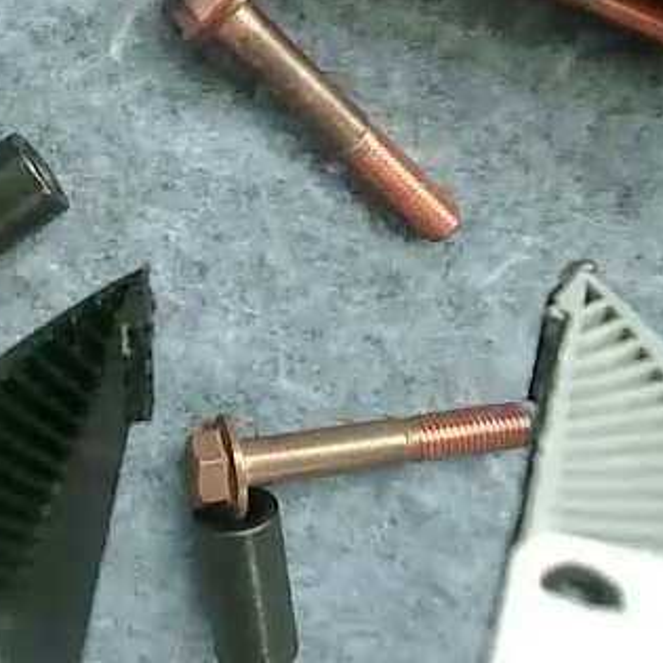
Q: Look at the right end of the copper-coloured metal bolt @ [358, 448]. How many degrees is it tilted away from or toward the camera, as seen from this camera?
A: 19° away
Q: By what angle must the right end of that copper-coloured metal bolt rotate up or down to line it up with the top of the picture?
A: turn it 8° down
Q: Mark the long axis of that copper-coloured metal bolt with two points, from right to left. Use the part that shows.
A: [535, 422] and [188, 473]
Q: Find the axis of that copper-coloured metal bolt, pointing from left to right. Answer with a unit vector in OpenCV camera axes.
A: (0.94, -0.13, 0.31)
